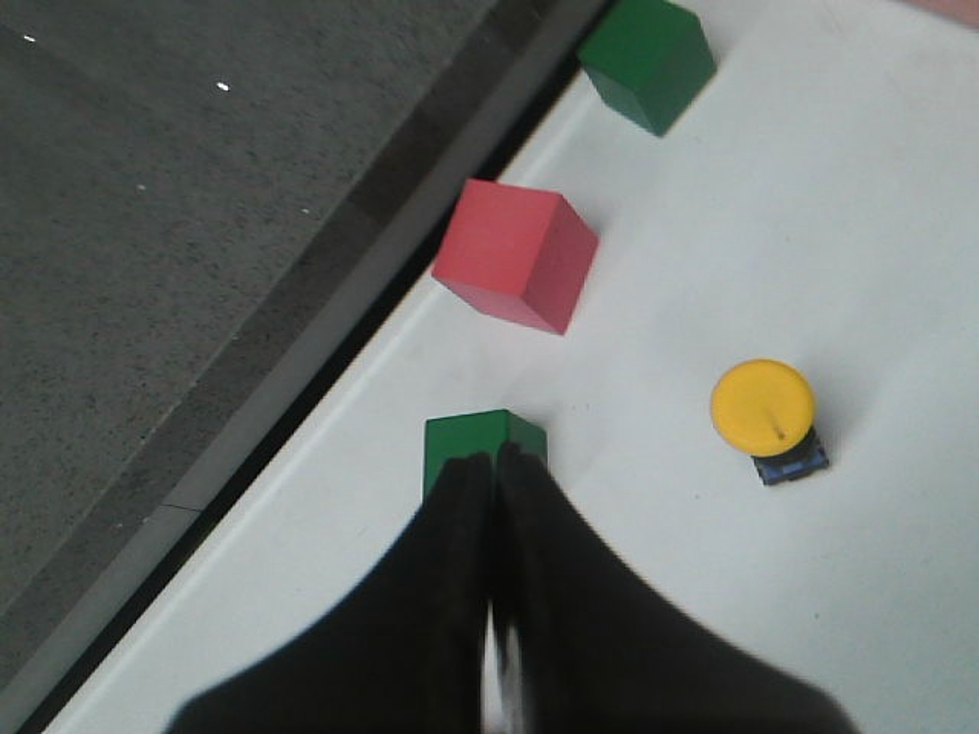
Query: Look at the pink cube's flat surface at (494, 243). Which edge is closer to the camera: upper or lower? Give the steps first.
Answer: Normal (right, down, forward): x=-0.48, y=-0.25, z=-0.84
Result: the lower edge
